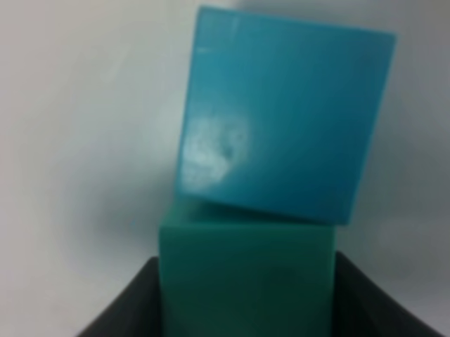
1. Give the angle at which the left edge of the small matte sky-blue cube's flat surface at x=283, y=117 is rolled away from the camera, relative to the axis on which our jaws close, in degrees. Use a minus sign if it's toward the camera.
8
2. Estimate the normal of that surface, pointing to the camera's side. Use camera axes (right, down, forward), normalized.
(-0.12, 0.23, -0.97)
